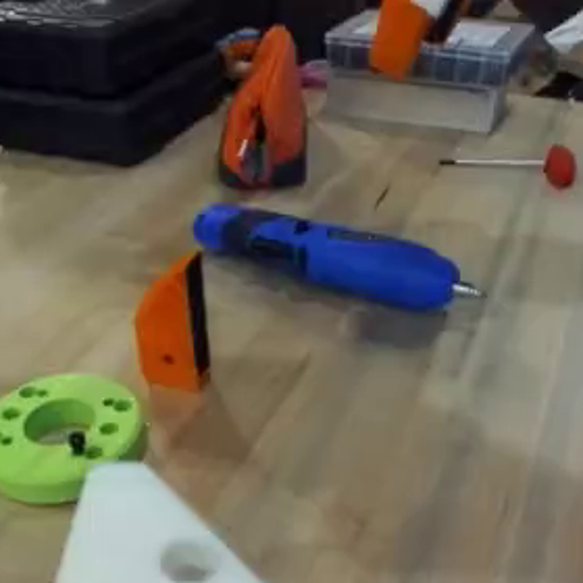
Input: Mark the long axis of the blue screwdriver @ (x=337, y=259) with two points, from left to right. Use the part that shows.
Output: (x=194, y=220) and (x=481, y=297)
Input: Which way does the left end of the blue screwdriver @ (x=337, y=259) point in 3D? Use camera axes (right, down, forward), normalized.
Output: (-0.86, -0.25, 0.45)
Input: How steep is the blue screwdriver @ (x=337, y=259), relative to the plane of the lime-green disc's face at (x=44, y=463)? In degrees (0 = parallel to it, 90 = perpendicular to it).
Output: 1°
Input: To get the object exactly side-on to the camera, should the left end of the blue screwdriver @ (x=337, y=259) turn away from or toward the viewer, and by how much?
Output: turn it 25° toward the viewer
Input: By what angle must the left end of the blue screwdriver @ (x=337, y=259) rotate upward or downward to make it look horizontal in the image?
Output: turn it 15° downward
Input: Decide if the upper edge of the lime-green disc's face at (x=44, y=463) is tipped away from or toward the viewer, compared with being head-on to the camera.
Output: away from the viewer
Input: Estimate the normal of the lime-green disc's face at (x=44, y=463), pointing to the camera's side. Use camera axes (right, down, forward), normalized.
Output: (-0.01, -0.84, -0.54)
